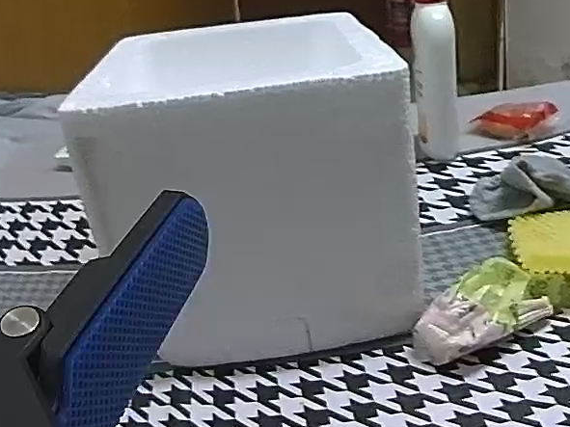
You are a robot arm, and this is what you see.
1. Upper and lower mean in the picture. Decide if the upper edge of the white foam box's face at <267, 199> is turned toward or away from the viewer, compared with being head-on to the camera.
toward the viewer
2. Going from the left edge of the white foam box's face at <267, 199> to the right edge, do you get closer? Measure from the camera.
no
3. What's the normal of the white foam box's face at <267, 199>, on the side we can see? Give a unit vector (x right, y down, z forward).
x=0.17, y=0.45, z=-0.88
